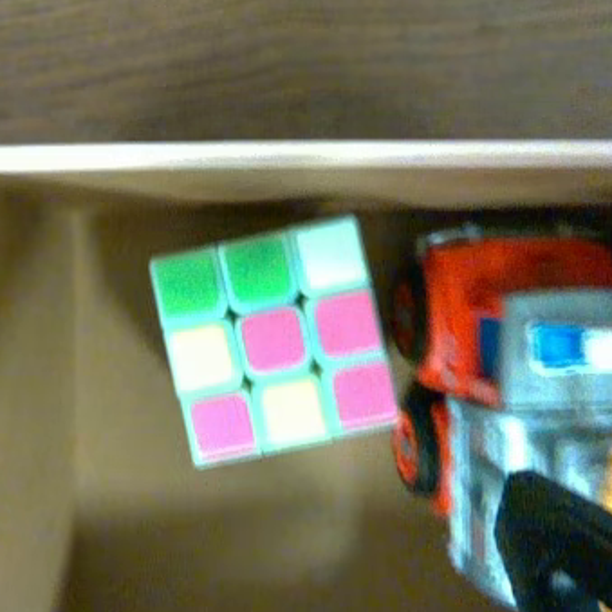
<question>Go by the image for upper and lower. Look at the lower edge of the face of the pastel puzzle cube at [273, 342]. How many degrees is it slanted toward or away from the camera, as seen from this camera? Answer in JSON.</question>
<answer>{"direction": "away", "degrees": 5}</answer>
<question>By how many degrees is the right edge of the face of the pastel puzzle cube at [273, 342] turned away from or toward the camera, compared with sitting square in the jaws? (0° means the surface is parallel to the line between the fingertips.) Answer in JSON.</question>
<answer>{"direction": "toward", "degrees": 4}</answer>
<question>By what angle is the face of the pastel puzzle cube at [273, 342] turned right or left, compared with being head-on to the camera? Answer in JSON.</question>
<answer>{"direction": "none", "degrees": 0}</answer>
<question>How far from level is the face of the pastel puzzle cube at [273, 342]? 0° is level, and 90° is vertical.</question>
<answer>1 deg</answer>
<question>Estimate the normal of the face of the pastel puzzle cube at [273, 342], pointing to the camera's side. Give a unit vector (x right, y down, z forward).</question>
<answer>[0.06, 0.03, -1.00]</answer>
